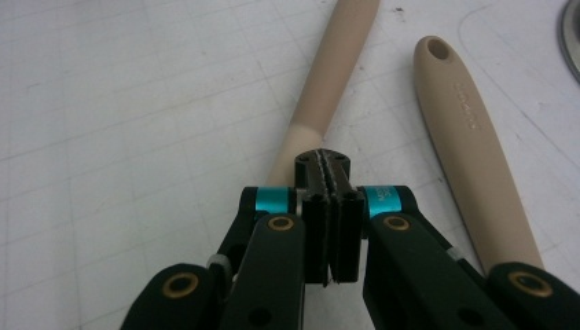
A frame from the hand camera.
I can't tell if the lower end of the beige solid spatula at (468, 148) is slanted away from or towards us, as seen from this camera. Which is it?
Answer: towards
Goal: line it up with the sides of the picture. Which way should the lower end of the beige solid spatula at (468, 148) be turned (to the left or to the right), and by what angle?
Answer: turn it 20 deg left
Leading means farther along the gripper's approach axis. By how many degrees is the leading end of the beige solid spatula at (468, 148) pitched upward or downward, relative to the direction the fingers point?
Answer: 47 deg up
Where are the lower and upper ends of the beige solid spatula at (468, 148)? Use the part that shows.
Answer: (513, 270) and (427, 36)
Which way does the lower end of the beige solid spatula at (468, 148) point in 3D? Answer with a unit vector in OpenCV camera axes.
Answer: (0.07, 0.90, -0.42)
